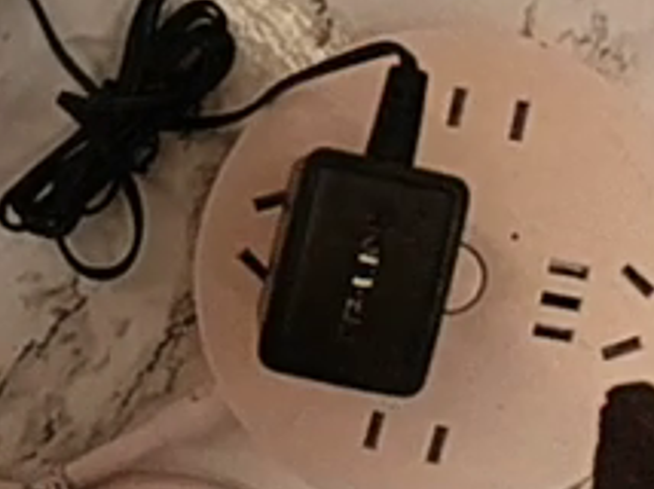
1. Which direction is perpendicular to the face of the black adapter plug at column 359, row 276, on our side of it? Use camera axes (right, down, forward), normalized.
(0.02, 0.09, -1.00)
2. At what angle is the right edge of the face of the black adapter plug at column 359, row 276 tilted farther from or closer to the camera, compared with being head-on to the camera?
Farther from the camera by 3 degrees.
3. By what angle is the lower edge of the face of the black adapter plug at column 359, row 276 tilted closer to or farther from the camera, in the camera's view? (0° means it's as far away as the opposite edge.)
Farther from the camera by 7 degrees.
